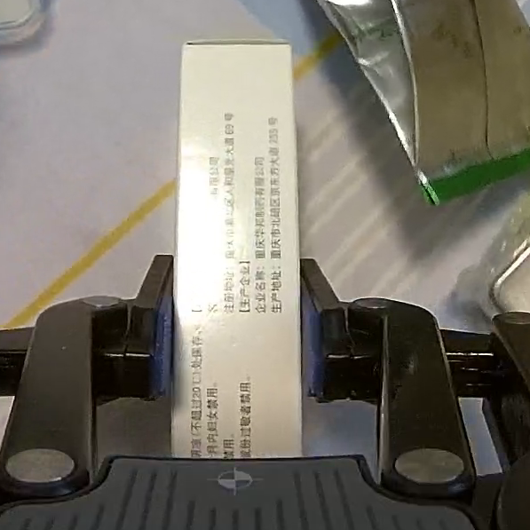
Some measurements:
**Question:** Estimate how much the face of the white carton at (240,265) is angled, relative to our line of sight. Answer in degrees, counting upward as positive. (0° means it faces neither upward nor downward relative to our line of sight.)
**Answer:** 8

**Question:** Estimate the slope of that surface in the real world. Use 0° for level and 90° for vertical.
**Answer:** 3 deg.

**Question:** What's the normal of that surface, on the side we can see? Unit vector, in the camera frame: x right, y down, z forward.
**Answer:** [0.03, -0.14, -0.99]

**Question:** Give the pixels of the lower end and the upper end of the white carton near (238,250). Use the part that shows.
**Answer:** (239,458) and (238,41)

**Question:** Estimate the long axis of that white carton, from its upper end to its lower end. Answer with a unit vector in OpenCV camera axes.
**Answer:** [0.01, 0.99, -0.14]

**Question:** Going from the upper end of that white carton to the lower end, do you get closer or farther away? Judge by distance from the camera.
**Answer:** Closer.

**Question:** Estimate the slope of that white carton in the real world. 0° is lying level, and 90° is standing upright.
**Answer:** 0 deg.

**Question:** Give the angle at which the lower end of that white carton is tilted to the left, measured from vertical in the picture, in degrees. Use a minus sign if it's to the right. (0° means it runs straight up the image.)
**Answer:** 0

